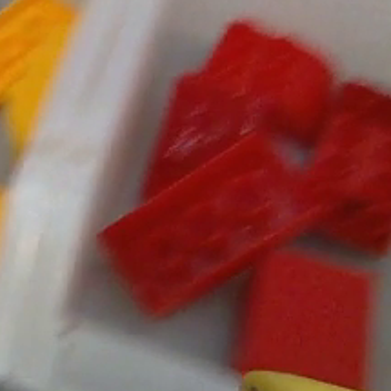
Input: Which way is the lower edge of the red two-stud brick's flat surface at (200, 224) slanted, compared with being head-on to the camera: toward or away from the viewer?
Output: Toward the viewer
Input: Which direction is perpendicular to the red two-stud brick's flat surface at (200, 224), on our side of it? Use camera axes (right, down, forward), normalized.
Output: [-0.02, -0.24, -0.97]
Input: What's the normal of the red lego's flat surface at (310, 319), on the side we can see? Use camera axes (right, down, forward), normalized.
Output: [0.14, -0.44, -0.89]
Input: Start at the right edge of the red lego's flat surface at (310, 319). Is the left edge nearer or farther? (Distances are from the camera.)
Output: Nearer
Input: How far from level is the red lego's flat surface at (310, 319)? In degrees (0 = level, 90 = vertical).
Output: 2°
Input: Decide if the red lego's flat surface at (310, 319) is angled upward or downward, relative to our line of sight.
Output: Upward
